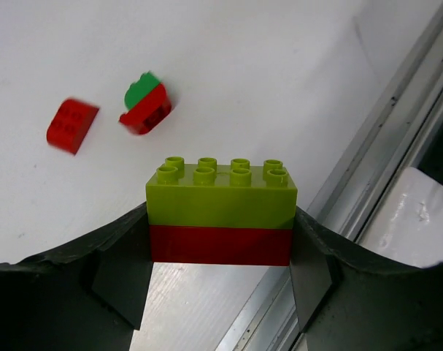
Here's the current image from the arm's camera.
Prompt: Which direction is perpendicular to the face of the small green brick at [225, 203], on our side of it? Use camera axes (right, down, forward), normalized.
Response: [-0.05, 0.31, -0.95]

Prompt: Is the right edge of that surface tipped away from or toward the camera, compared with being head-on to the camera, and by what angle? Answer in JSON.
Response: {"direction": "toward", "degrees": 3}

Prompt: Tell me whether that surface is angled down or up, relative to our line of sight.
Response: down

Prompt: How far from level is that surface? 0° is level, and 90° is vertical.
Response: 30°

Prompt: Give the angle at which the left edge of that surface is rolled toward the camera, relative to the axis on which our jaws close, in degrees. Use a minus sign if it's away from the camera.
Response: 0

